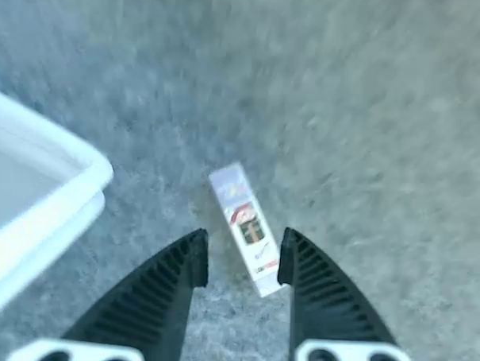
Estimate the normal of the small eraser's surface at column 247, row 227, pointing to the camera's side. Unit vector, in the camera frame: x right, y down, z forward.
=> (0.12, -0.11, -0.99)
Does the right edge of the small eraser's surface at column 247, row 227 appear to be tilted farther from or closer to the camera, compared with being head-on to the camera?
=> Farther.
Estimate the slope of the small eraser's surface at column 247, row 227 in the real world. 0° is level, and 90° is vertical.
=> 4°.
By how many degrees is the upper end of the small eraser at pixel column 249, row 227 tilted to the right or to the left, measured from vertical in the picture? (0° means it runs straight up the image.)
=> Left by 21°.
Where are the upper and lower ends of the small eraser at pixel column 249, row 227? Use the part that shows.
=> column 226, row 166 and column 273, row 293
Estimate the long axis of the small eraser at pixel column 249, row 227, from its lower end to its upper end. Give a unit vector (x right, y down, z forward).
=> (-0.36, -0.93, 0.06)
